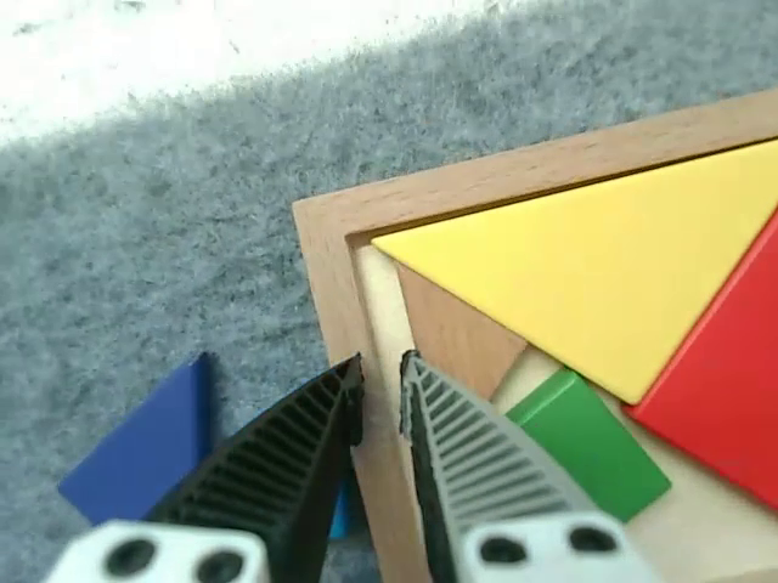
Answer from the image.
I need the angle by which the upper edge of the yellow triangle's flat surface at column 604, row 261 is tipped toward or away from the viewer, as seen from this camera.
toward the viewer by 4°
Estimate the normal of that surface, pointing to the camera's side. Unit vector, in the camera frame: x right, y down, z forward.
x=-0.05, y=0.12, z=-0.99
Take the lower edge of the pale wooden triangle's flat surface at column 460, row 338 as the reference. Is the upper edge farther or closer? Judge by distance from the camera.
closer
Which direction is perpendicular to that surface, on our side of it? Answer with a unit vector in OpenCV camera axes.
x=-0.06, y=0.10, z=-0.99
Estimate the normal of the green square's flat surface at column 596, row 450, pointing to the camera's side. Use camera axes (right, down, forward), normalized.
x=-0.05, y=0.11, z=-0.99
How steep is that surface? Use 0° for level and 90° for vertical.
0°
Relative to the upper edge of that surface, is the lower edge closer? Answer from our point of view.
nope
